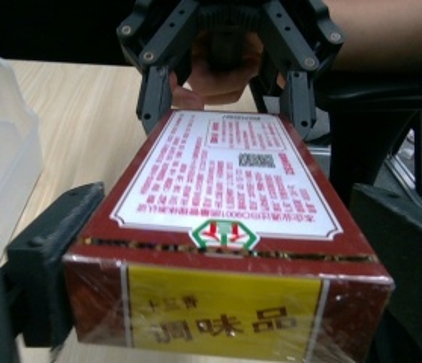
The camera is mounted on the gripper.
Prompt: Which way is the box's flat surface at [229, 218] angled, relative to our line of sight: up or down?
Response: up

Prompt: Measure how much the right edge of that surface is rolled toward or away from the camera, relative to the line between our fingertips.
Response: 1° away from the camera

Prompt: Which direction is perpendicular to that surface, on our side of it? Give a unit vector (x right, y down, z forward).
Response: (0.04, -0.87, -0.49)

